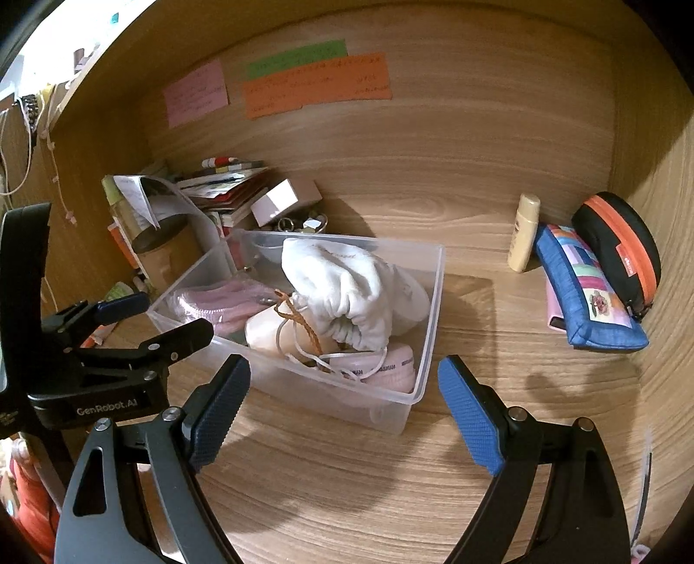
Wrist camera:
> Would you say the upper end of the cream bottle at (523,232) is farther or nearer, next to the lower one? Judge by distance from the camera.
Nearer
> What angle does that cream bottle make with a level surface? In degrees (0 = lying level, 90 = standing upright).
90°
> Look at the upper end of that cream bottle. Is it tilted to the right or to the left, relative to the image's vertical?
Right
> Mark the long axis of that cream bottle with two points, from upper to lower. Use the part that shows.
(530,194) and (514,270)
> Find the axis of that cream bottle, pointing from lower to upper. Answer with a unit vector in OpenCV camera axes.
[-0.12, -0.78, -0.61]
